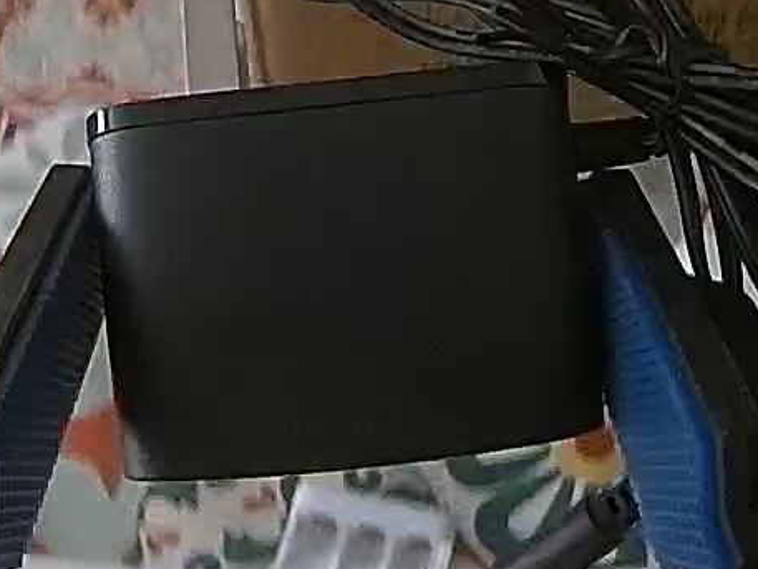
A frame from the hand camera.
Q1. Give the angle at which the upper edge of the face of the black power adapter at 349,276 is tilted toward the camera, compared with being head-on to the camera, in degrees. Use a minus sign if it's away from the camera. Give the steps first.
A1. Normal (right, down, forward): (-0.05, 0.00, -1.00)
Result: 0

